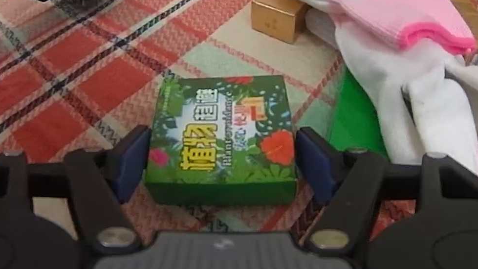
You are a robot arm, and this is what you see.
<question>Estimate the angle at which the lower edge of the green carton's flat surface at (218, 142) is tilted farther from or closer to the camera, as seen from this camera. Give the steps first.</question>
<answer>Normal (right, down, forward): [-0.05, -0.56, -0.83]
Result: closer by 33°</answer>
